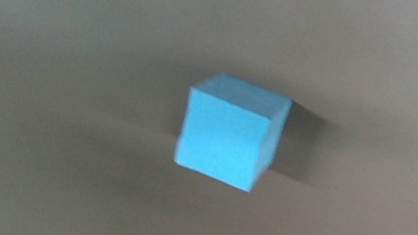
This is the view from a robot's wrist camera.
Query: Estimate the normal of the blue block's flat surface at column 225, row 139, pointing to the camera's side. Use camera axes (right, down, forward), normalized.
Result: (-0.38, 0.23, -0.89)
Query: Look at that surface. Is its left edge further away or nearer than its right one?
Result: Further away
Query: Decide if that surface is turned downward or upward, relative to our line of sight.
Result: Down
